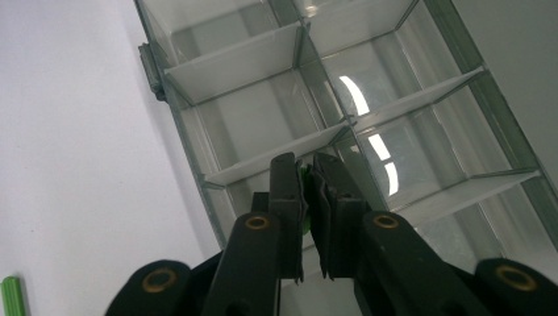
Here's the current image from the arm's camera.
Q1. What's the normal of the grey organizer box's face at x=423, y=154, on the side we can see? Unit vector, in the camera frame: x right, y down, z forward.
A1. x=0.01, y=-0.14, z=-0.99

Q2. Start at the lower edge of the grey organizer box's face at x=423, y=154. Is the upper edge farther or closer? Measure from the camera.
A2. farther

